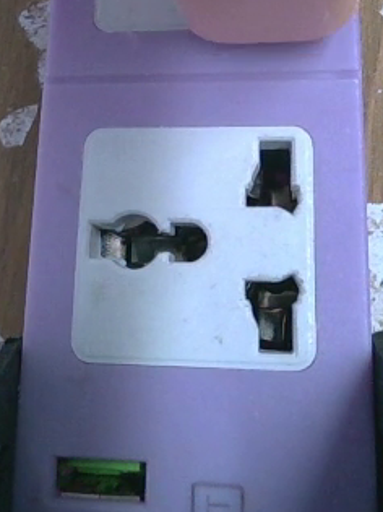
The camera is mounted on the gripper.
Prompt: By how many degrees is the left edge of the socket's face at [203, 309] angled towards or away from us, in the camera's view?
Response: Away by 7 degrees

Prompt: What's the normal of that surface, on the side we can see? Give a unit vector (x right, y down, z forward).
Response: x=-0.14, y=-0.09, z=-0.99

